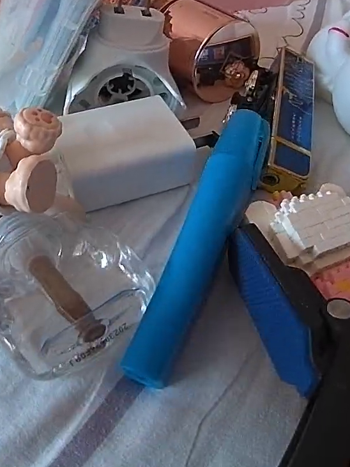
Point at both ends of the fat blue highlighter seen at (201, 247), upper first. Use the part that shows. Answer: (254, 105) and (136, 381)
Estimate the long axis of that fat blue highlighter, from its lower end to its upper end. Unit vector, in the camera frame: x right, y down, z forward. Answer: x=0.38, y=-0.83, z=0.41
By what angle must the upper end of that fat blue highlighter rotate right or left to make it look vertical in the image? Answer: turn it 23° left
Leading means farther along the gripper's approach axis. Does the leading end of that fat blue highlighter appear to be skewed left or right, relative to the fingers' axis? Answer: right
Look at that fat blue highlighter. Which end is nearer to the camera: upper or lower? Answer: lower
